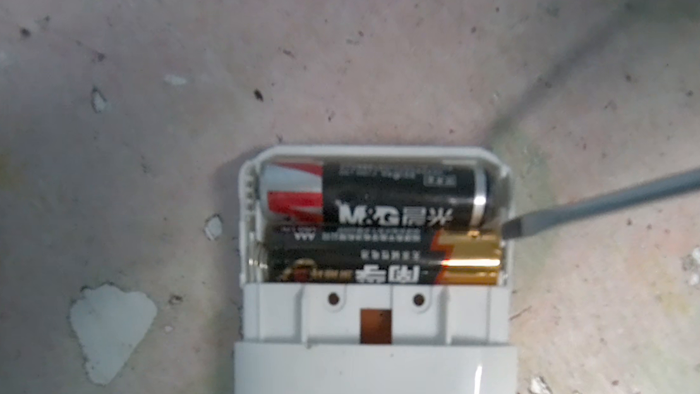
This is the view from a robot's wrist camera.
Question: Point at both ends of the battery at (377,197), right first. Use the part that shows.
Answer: (495,204) and (259,191)

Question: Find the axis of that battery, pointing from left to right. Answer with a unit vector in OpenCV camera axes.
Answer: (1.00, 0.04, -0.02)

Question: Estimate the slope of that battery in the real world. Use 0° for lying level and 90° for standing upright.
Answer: 0°

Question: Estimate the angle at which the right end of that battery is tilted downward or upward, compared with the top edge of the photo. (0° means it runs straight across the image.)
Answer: 3° down

